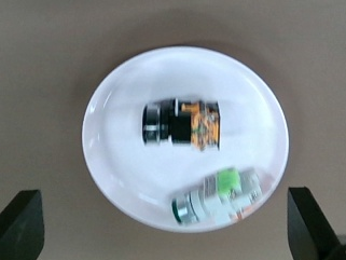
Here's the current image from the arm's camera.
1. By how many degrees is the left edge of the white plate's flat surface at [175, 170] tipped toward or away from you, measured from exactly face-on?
away from me by 5°
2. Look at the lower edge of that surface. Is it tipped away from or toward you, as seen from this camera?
away from me
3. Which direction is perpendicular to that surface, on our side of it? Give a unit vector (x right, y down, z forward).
[-0.08, 0.48, -0.87]
